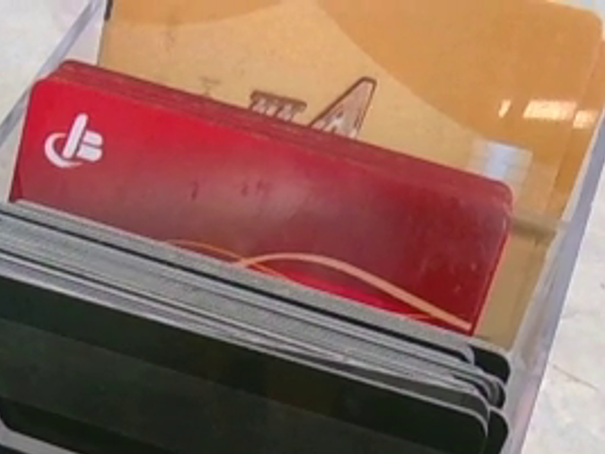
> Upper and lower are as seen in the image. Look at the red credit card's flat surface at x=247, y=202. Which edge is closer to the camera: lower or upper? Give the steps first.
Normal (right, down, forward): x=-0.16, y=-0.12, z=-0.98
Result: the lower edge
